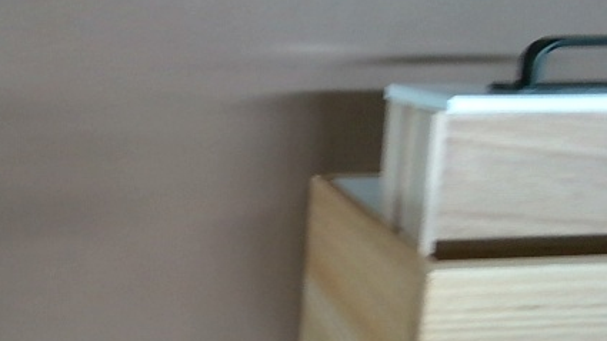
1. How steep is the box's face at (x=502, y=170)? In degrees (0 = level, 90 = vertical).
3 degrees
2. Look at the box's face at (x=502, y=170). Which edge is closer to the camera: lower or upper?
upper
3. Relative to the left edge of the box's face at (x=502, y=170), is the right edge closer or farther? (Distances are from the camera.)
farther
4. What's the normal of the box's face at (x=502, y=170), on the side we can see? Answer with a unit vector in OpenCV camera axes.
(0.32, 0.34, -0.88)
